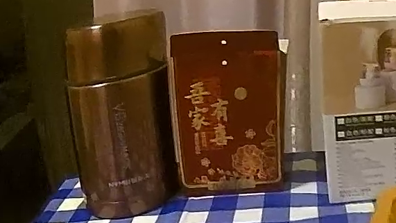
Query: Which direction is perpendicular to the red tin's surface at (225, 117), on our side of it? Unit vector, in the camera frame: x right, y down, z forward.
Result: [-0.18, 0.30, -0.94]
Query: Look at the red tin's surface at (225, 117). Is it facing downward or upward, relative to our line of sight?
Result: down
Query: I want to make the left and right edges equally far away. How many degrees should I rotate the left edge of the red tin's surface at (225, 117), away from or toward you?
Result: turn it toward me by 8 degrees
